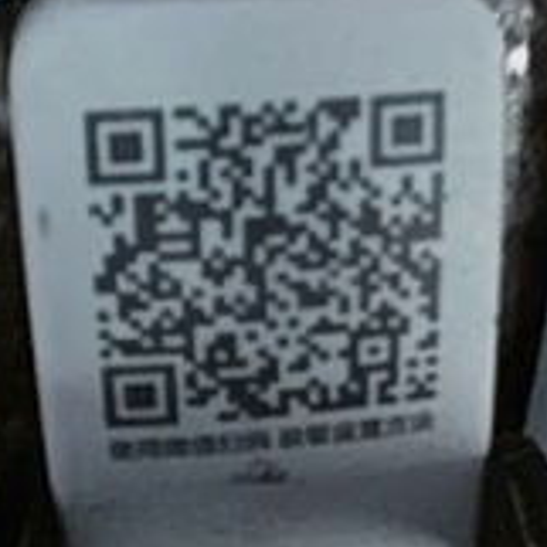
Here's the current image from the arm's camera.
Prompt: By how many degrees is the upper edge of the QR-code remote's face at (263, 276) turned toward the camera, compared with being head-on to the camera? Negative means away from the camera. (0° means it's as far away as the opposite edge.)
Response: 26

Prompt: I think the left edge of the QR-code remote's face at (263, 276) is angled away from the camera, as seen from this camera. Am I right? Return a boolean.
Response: false

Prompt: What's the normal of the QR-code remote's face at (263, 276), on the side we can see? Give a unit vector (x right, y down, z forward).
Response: x=0.15, y=0.42, z=-0.89

